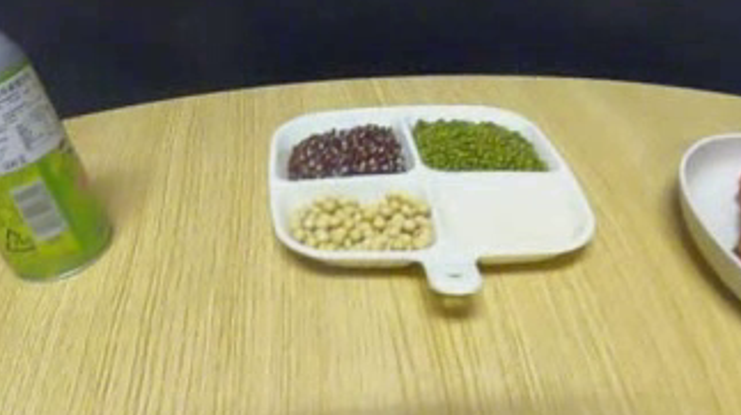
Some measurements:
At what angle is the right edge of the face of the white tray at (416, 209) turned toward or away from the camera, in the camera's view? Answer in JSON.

{"direction": "toward", "degrees": 6}

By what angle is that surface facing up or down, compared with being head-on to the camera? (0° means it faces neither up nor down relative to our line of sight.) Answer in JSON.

{"direction": "up", "degrees": 54}

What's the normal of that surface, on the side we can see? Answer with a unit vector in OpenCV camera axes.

x=-0.11, y=-0.81, z=-0.58

